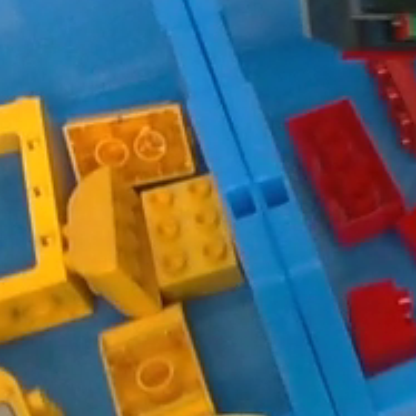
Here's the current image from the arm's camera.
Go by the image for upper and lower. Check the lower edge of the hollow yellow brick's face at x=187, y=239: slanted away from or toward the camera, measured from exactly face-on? Toward
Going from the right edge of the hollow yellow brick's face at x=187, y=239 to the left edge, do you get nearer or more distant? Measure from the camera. More distant
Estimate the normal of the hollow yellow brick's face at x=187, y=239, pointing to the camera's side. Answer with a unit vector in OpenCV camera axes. x=-0.21, y=-0.48, z=-0.85
